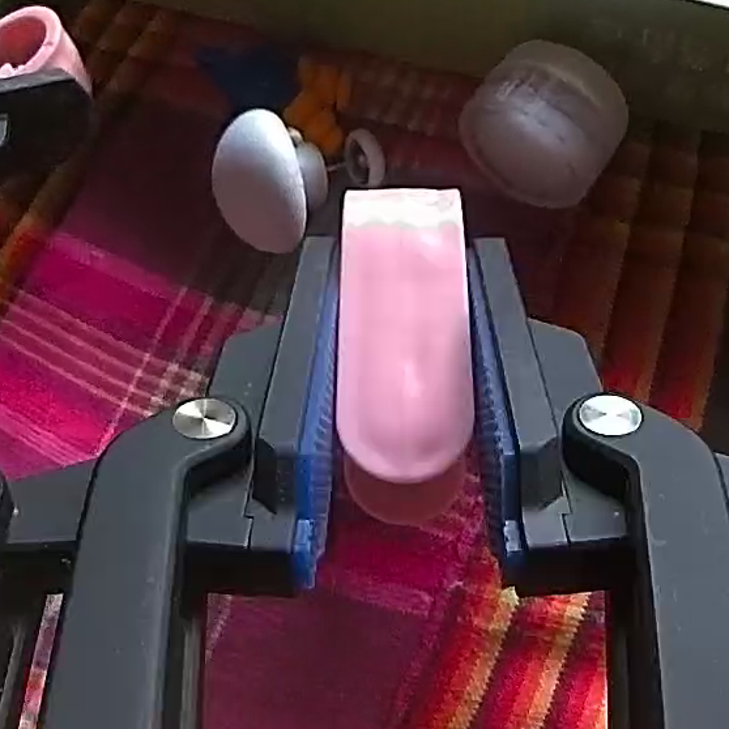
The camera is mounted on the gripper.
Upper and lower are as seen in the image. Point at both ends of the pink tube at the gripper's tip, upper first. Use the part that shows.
<398, 190> and <407, 524>

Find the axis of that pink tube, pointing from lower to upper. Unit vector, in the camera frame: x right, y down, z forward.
[0.00, -0.95, 0.30]

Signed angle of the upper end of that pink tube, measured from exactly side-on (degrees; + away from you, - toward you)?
19

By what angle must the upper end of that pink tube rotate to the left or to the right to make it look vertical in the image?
Turn it to the right by 2 degrees

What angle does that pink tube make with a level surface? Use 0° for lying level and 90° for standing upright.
1 degree

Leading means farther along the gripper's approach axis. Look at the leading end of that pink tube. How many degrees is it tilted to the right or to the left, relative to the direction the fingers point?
To the left by 1 degree

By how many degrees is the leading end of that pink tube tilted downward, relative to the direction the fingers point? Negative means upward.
-36

